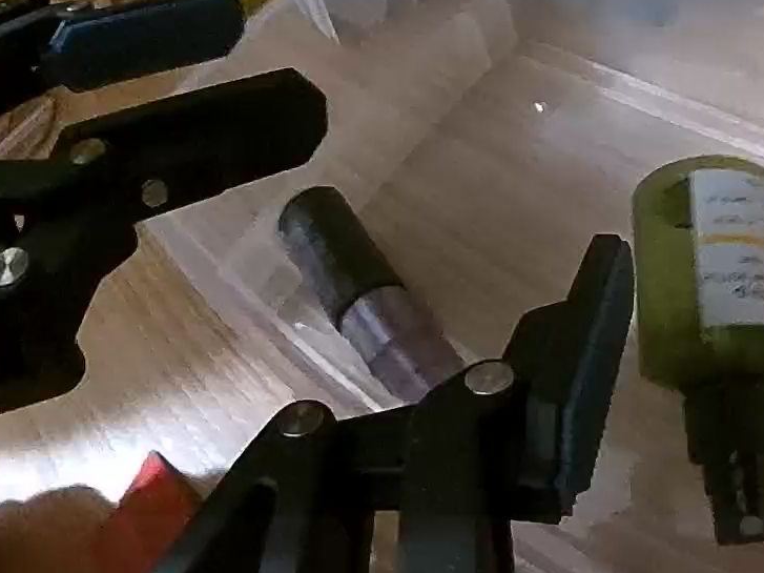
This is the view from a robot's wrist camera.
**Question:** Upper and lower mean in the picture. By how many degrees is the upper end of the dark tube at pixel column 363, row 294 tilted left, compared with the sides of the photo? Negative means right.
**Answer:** 35

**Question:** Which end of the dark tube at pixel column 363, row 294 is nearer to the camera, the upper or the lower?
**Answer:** lower

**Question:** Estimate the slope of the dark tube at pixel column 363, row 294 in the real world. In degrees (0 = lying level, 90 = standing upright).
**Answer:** 9°

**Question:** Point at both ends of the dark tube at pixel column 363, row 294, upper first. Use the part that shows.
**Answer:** column 298, row 193 and column 436, row 388

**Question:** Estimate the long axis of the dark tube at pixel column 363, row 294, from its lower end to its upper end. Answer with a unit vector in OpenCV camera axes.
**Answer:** (-0.53, -0.70, 0.49)

